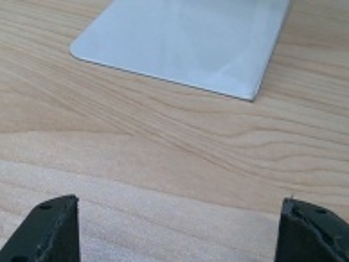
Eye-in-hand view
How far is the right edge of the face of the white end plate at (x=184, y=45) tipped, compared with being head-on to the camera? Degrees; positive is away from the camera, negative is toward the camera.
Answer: 7
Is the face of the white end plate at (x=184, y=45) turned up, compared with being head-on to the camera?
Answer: Yes
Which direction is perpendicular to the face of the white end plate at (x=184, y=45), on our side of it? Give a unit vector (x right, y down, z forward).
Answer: x=0.05, y=-0.74, z=-0.67
